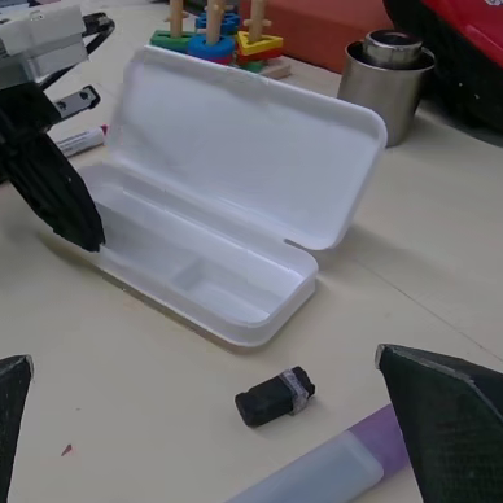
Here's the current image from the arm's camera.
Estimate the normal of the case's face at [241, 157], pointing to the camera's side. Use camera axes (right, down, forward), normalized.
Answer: [-0.44, 0.08, -0.90]
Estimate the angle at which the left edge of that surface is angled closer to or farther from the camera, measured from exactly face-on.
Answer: Farther from the camera by 27°.
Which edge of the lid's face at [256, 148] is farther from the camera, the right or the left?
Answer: The left edge.
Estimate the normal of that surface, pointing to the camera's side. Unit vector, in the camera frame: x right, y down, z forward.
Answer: [-0.44, 0.09, -0.89]
